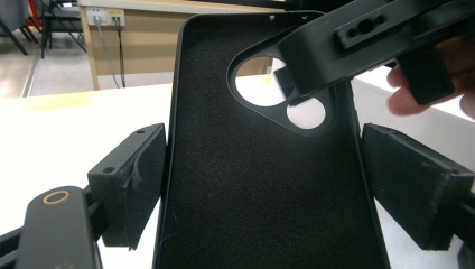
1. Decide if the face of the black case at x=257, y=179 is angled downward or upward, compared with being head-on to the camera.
up
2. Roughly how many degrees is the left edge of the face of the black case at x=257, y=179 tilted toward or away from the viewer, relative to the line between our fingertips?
0°
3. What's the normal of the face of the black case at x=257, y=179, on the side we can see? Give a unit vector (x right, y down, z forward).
x=0.00, y=-0.41, z=-0.91
